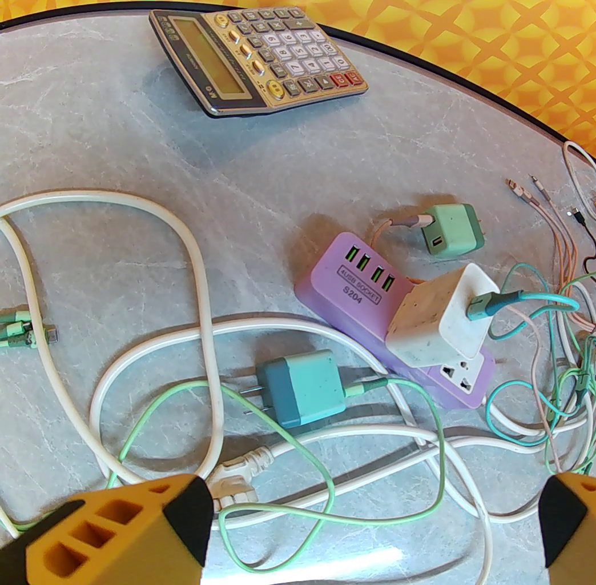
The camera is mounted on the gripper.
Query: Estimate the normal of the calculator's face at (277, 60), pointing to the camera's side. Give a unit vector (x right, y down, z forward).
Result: (0.40, -0.28, -0.87)
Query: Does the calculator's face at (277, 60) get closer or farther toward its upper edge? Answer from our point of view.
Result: Farther.
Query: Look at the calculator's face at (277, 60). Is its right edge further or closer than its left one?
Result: Further.
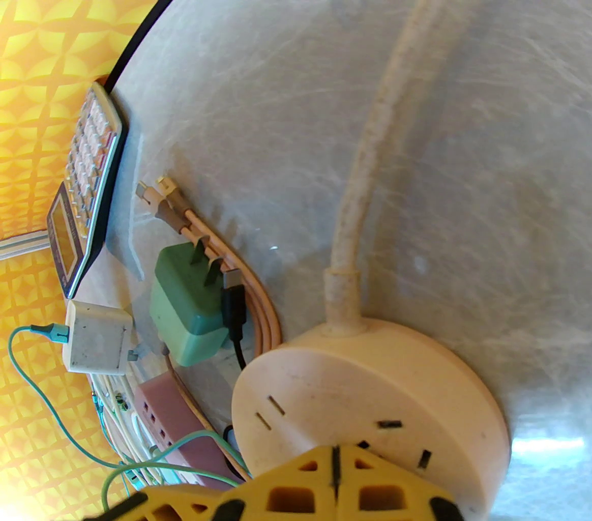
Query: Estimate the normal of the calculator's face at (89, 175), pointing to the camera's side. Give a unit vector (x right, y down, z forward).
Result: (-0.59, 0.07, -0.80)
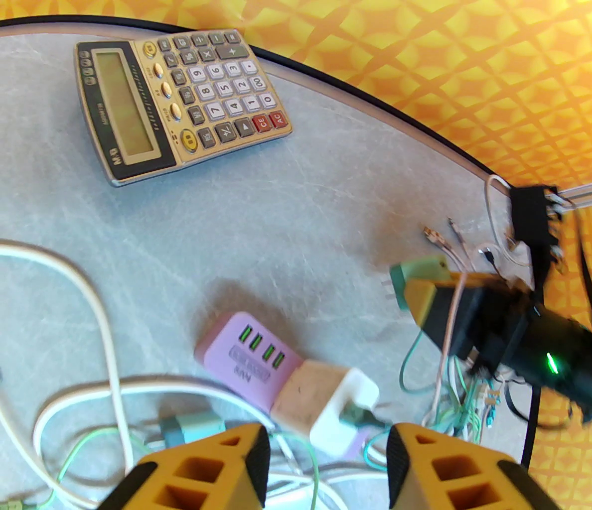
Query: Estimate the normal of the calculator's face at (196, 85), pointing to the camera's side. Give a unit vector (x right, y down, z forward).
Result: (0.56, -0.20, -0.80)
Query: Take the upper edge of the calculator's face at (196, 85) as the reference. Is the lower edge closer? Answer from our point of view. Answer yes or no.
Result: Yes.
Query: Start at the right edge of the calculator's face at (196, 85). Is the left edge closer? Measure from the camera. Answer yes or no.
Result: Yes.
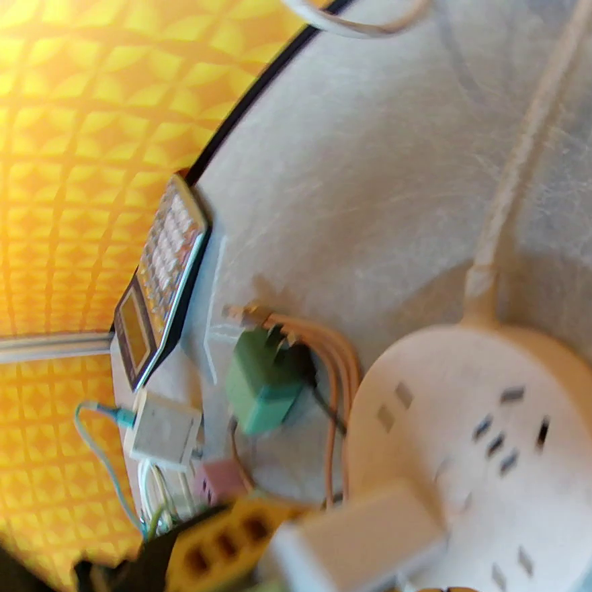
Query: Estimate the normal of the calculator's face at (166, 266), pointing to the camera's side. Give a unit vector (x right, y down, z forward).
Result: (-0.78, -0.16, -0.61)
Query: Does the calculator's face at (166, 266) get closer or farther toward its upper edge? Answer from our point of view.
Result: Farther.
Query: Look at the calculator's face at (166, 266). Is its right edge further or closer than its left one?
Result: Closer.
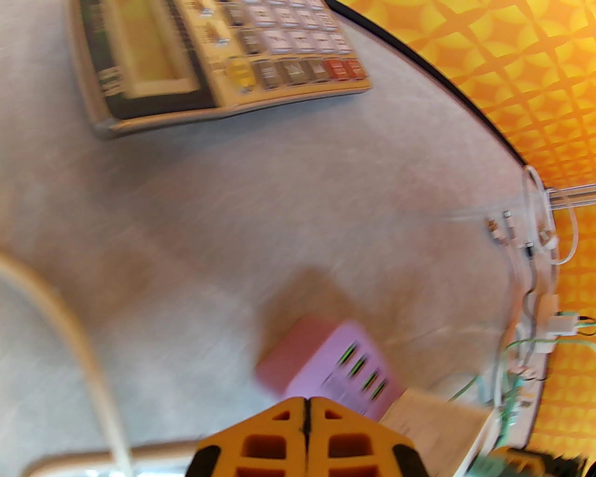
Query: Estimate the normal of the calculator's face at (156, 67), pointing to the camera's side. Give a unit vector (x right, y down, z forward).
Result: (0.75, -0.24, -0.62)
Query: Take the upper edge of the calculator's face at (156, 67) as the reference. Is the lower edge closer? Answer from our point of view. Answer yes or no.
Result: Yes.
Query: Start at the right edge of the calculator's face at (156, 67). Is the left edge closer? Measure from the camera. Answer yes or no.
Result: Yes.
